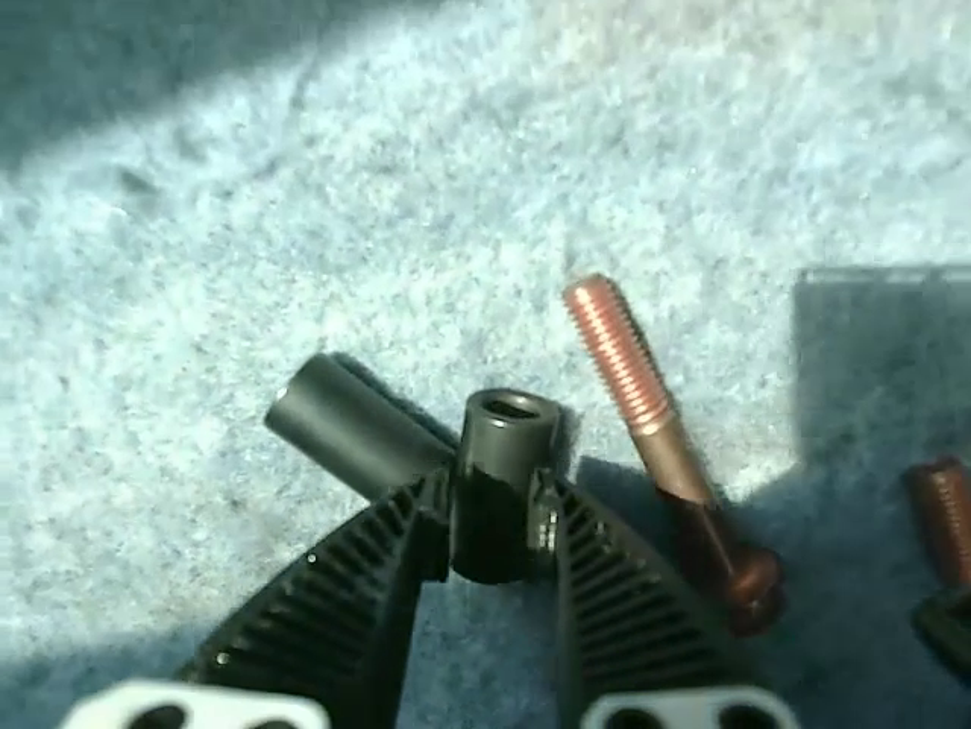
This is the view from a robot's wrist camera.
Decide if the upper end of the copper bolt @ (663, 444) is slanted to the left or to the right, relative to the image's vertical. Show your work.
Ends: upper (585, 277); lower (752, 632)
Result: To the left
